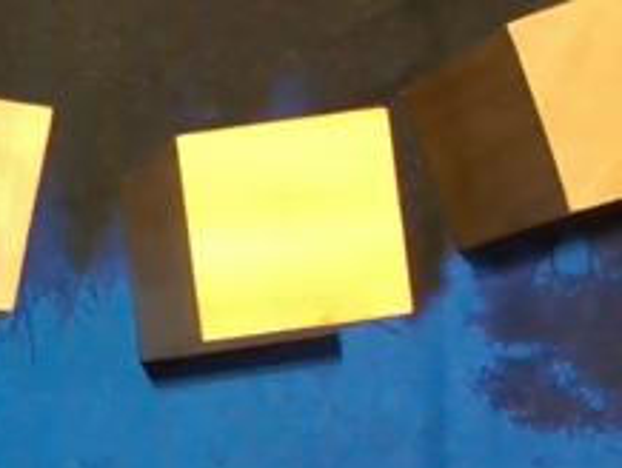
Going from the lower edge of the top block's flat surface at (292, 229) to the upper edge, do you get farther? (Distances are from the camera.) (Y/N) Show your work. Normal (right, down, forward): (0.40, -0.19, -0.90)
Result: Y
